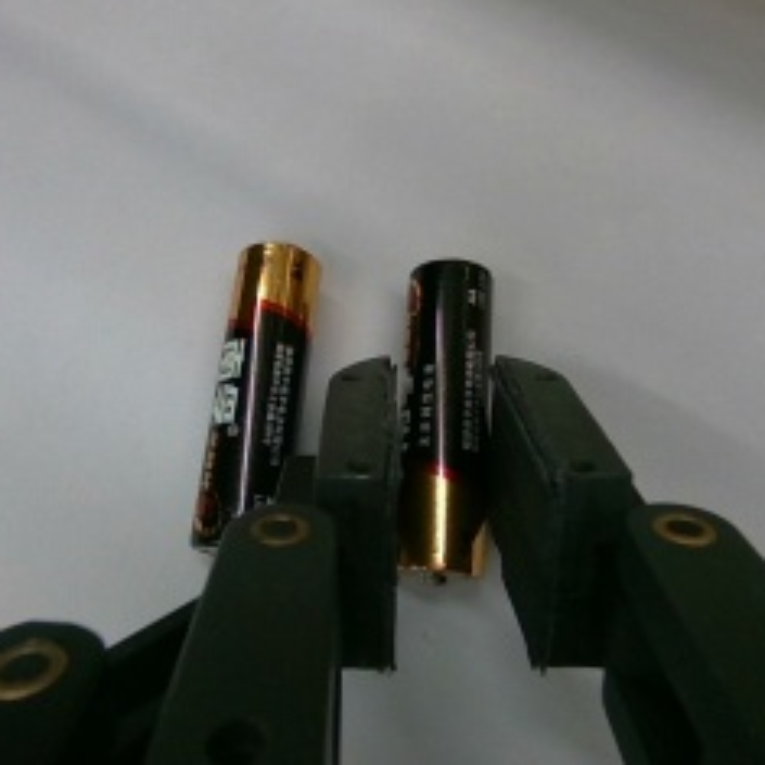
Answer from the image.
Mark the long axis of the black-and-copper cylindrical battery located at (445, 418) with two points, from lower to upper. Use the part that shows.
(438, 578) and (452, 261)
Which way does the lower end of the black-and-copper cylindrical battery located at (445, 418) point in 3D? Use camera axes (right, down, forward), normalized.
(-0.08, 0.92, -0.38)
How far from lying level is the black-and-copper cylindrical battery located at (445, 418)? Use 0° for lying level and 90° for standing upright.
3°
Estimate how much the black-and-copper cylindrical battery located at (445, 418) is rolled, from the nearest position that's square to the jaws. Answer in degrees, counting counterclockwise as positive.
-6
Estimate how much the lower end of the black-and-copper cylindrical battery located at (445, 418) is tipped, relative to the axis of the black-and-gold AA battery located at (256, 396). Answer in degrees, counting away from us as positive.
-4
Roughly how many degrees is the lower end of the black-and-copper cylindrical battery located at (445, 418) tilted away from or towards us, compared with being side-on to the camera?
towards us by 21°
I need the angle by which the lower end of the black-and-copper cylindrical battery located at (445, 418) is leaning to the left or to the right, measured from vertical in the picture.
to the left by 3°
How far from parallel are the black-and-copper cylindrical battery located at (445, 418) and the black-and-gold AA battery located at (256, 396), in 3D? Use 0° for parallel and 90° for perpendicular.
6°
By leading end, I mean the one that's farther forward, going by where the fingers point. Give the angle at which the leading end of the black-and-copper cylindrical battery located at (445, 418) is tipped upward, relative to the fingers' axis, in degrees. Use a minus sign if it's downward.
50
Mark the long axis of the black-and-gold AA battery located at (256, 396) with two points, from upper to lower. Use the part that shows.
(288, 244) and (224, 552)
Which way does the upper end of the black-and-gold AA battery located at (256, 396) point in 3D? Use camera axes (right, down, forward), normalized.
(0.14, -0.94, 0.30)
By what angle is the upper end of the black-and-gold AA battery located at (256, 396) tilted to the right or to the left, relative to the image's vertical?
to the right by 12°
